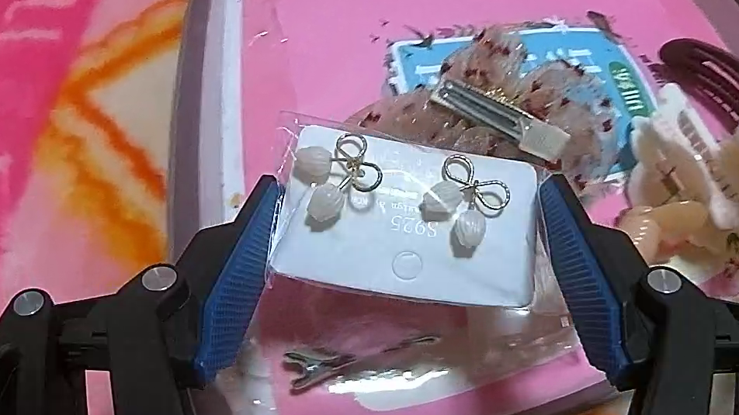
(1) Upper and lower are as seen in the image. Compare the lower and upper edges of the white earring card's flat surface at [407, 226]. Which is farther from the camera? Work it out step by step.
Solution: Normal (right, down, forward): [0.07, -0.27, -0.96]
Result: The upper edge.
